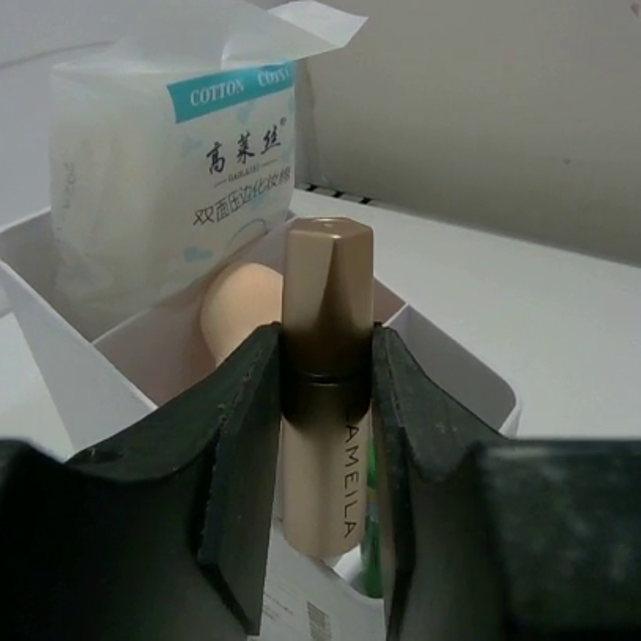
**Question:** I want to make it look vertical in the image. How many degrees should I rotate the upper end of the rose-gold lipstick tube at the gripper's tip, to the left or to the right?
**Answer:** turn it left by 1°

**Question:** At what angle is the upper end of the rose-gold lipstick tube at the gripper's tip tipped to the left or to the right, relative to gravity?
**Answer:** right by 6°

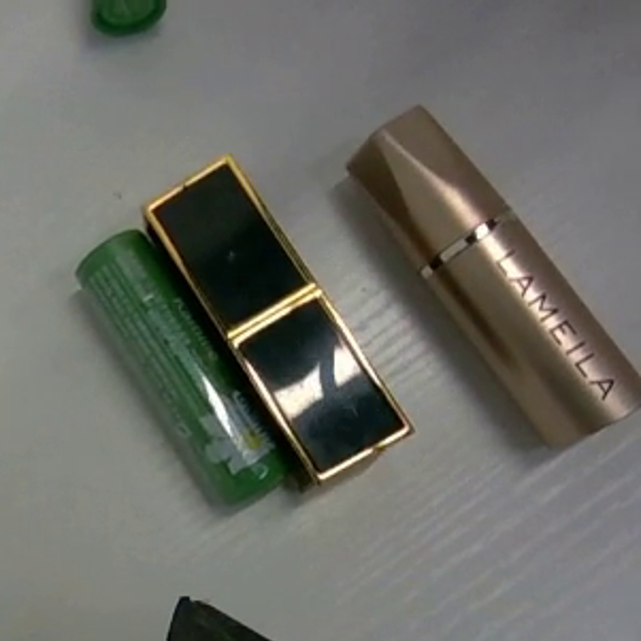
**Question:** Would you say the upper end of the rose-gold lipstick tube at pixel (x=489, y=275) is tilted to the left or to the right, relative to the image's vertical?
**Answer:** left

